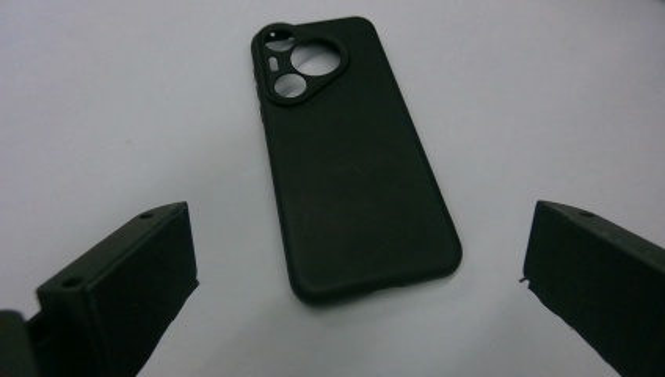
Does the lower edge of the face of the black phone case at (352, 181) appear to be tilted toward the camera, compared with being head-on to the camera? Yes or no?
yes
